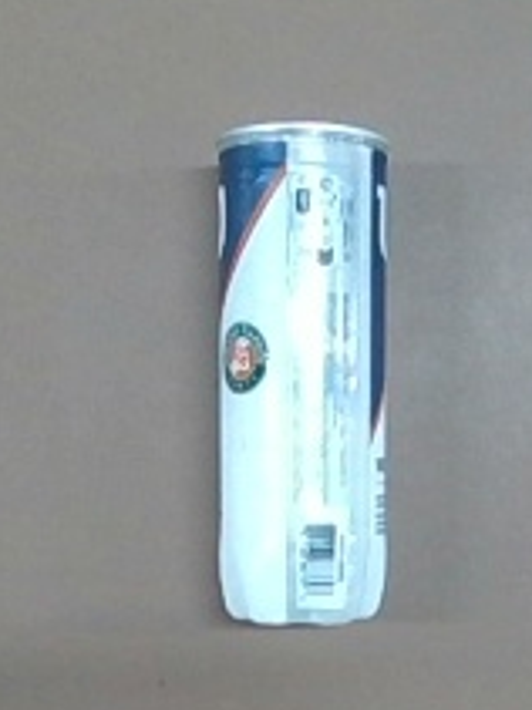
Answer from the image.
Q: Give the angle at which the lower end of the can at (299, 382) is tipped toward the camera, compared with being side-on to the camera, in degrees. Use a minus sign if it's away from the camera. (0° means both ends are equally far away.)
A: 3
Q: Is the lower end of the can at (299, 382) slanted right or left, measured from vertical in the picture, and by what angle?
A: 1 degree left
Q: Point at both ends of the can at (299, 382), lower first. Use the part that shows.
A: (295, 624) and (305, 122)
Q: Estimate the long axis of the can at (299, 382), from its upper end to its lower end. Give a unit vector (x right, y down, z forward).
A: (-0.02, 1.00, -0.07)
